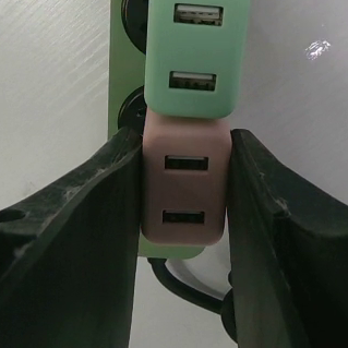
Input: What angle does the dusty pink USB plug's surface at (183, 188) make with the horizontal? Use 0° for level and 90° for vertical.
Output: 4°
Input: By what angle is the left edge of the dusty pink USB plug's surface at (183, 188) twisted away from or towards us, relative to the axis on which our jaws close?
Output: 0°
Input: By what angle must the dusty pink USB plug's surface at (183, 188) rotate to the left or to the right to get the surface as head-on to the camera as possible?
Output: Turn it 1° right
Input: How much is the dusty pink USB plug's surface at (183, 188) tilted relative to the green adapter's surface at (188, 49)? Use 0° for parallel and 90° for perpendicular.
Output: 4°
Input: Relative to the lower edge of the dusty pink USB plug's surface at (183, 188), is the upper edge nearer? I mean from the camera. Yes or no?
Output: Yes
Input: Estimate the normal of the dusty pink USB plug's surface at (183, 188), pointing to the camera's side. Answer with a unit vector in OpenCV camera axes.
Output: x=-0.03, y=0.47, z=-0.88
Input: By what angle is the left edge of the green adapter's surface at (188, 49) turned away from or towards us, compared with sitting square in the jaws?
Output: 2° away
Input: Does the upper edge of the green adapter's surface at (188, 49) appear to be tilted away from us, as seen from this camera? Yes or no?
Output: No
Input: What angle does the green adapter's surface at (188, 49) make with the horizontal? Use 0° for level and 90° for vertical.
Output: 1°
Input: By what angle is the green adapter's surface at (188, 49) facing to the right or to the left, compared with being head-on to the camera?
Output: 3° left
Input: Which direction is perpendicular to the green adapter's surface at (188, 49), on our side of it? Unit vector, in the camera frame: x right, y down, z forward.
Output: x=-0.07, y=0.53, z=-0.85
